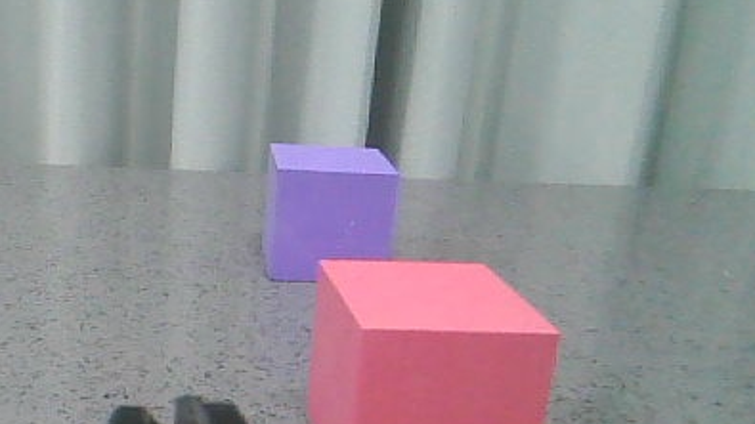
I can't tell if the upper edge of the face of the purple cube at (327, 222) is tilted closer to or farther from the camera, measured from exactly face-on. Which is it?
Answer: closer
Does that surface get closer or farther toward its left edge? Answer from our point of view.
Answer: closer
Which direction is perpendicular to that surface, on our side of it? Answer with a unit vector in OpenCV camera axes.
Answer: (0.18, 0.30, -0.94)
